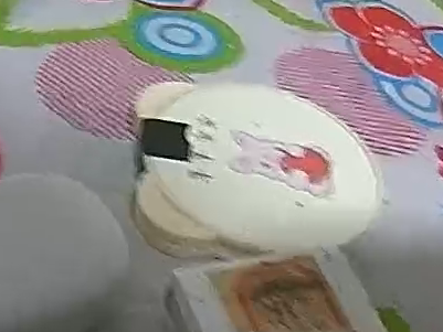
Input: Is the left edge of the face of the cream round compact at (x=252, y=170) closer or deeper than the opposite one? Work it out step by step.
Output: Normal (right, down, forward): x=0.19, y=-0.72, z=-0.67
Result: Closer.
